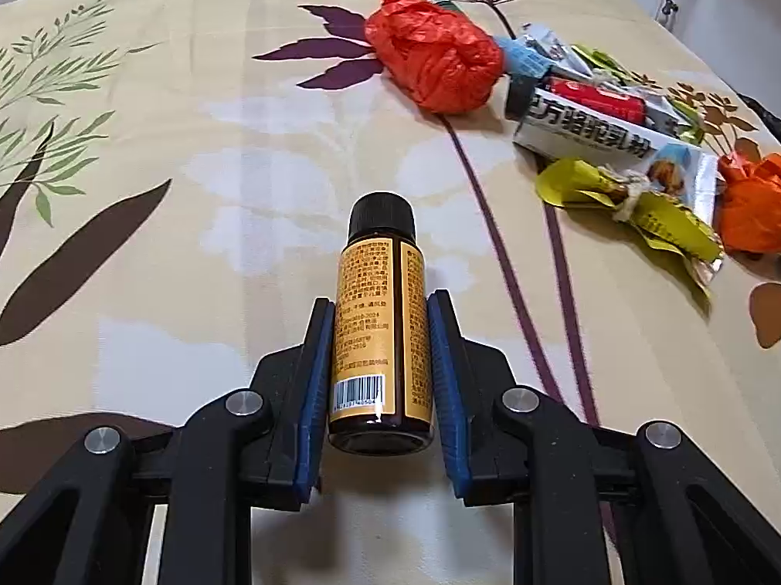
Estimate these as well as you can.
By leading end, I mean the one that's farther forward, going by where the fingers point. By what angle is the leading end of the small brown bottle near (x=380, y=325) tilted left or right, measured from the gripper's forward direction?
Right by 1°

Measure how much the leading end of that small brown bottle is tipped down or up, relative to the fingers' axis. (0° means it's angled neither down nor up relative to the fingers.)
Up by 29°

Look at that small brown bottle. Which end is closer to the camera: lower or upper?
Lower

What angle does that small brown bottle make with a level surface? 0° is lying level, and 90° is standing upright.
0°

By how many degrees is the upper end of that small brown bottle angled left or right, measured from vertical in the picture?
0°

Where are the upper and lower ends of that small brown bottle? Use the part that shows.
(x=381, y=192) and (x=379, y=456)

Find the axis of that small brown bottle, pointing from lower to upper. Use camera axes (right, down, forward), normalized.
(-0.01, -0.83, 0.55)

